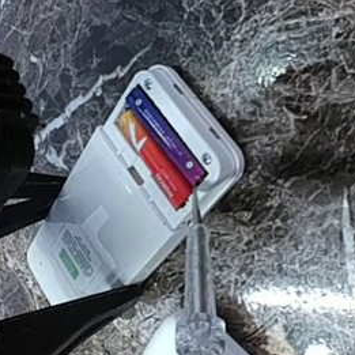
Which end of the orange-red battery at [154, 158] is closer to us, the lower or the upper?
Lower.
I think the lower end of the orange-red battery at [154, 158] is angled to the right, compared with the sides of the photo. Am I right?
Yes.
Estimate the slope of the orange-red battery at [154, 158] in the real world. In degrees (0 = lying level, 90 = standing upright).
2°.
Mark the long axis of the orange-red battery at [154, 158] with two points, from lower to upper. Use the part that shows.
[188, 202] and [121, 113]
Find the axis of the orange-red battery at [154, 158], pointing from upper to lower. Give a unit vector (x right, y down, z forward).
(0.58, 0.75, -0.31)
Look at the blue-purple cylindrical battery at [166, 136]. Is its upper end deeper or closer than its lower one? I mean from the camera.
Deeper.
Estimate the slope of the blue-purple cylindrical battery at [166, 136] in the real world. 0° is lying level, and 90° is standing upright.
3°.
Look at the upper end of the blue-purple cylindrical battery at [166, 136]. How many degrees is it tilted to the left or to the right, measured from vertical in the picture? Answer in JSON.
{"direction": "left", "degrees": 38}
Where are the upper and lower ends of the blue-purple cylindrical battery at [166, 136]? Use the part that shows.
[130, 91] and [201, 181]
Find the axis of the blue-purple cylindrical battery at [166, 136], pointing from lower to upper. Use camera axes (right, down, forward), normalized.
(-0.58, -0.76, 0.29)
